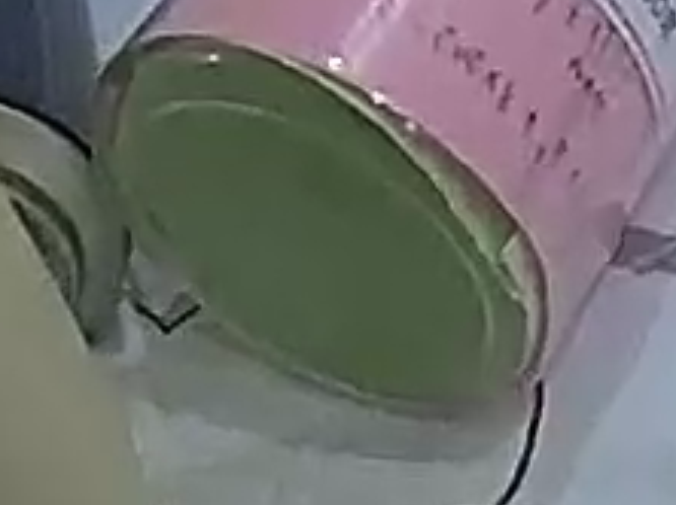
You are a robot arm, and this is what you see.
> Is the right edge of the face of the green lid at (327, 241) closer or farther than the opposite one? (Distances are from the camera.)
closer
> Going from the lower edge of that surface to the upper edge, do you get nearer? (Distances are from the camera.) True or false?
true
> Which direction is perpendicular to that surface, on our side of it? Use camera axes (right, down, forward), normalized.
x=-0.49, y=0.70, z=-0.52
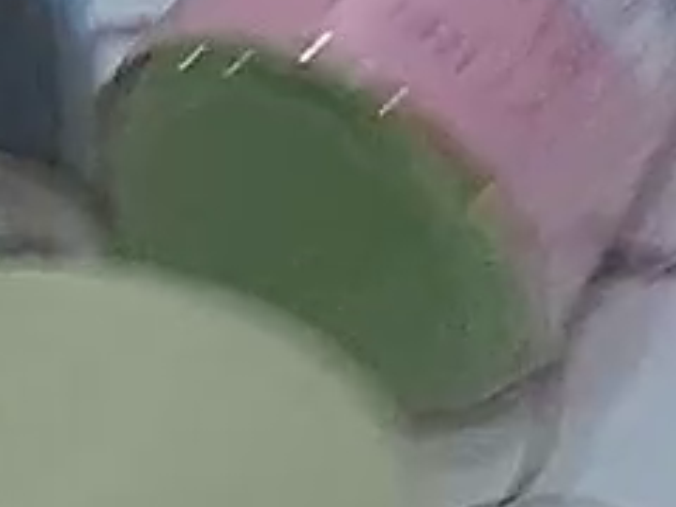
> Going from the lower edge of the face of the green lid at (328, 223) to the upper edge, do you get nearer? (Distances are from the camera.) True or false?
true
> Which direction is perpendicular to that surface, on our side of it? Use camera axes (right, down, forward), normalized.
x=-0.47, y=0.63, z=-0.62
